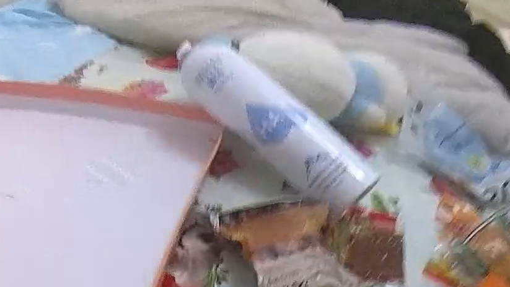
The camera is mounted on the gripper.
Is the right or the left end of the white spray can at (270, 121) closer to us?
The right end
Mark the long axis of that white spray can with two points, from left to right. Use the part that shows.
(181, 47) and (357, 201)
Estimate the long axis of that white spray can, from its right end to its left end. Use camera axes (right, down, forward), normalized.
(-0.69, -0.65, 0.32)
